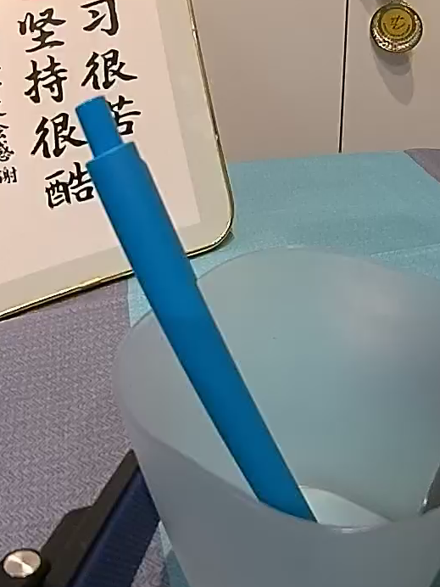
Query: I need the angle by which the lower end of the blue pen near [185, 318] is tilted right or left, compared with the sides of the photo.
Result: 25° right.
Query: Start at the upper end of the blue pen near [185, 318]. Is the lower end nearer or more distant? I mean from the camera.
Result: More distant.
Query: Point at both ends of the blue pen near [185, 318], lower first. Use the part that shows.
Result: [296, 531] and [91, 99]
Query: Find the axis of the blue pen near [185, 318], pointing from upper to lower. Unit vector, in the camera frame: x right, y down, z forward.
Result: [0.40, 0.88, 0.25]
